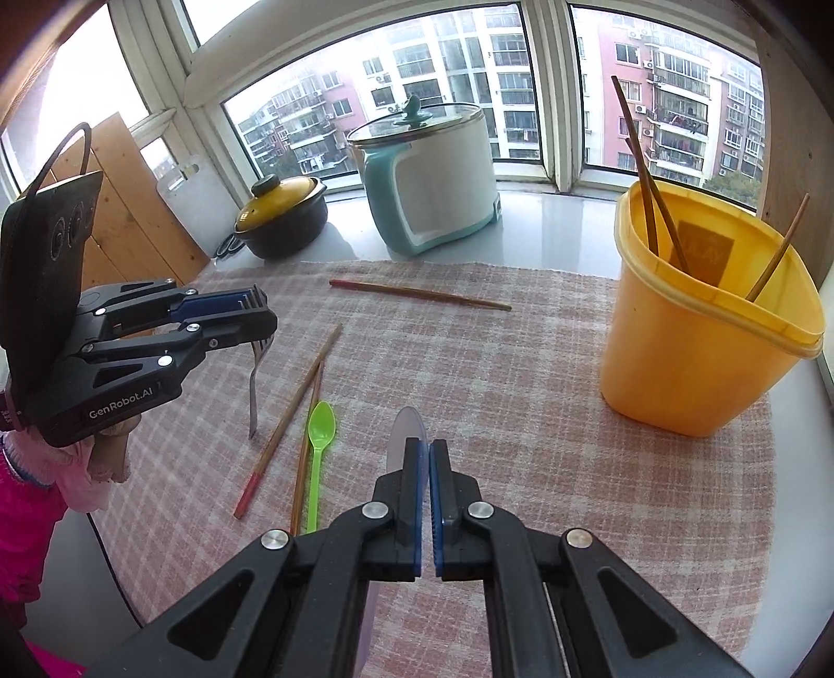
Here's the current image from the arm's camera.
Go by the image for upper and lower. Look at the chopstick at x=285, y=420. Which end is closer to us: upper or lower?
the lower end
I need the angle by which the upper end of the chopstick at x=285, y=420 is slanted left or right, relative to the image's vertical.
28° right
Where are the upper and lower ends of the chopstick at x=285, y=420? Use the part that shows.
x=341, y=324 and x=236, y=518
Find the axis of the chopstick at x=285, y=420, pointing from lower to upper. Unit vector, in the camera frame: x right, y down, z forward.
(0.36, -0.77, 0.53)
